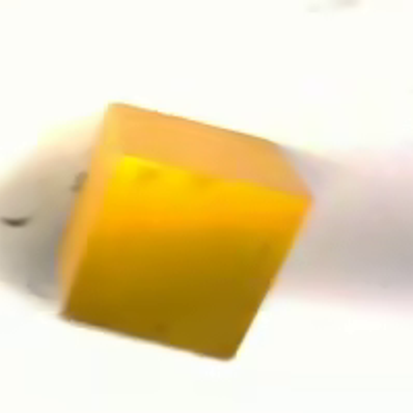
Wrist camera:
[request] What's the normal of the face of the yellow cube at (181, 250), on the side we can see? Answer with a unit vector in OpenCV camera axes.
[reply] (0.14, 0.37, -0.92)
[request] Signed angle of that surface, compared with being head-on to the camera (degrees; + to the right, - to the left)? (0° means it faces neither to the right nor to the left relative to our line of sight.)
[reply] 7
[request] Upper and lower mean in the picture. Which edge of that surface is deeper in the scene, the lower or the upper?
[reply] the lower edge
